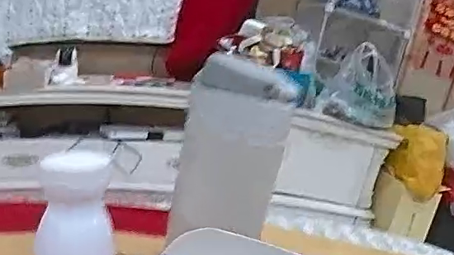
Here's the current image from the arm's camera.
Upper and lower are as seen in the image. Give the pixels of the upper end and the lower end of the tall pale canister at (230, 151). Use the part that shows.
(251, 58) and (210, 247)

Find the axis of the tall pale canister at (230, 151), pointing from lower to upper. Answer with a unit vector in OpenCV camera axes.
(0.18, -0.96, -0.20)

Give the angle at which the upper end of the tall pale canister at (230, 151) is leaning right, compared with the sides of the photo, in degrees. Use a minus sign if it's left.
12

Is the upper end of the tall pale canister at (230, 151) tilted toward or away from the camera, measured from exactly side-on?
toward

